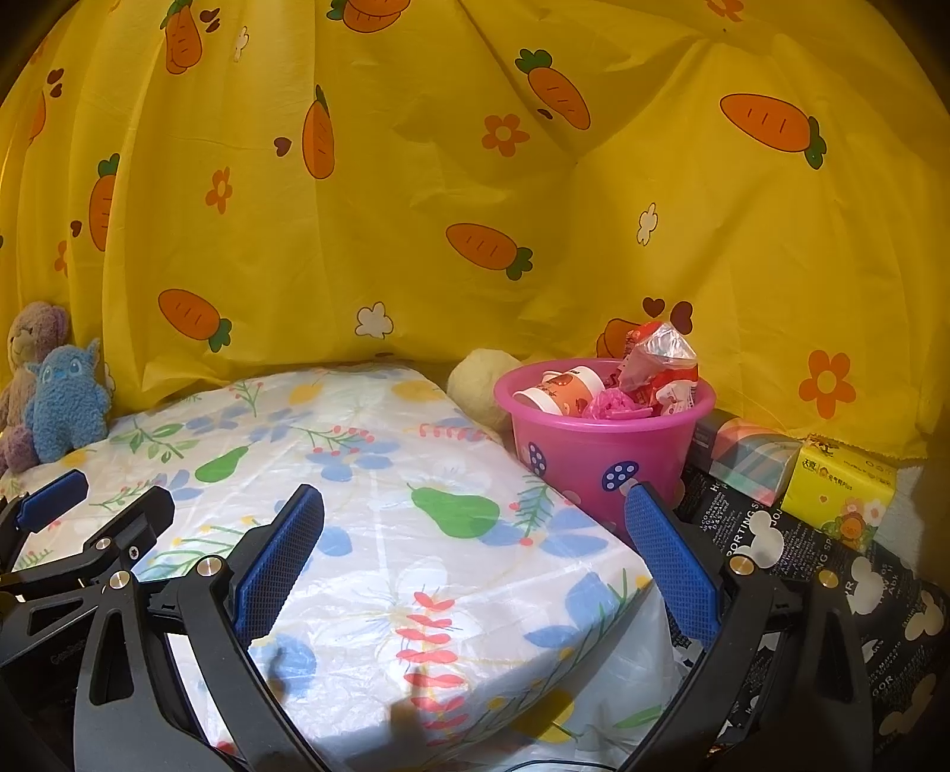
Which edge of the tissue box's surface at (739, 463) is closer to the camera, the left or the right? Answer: the right edge
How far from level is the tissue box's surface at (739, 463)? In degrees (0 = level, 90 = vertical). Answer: 87 degrees
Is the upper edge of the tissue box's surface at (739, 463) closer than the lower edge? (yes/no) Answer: yes
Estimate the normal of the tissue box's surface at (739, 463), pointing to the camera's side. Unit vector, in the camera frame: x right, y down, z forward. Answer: [-0.89, 0.12, -0.43]
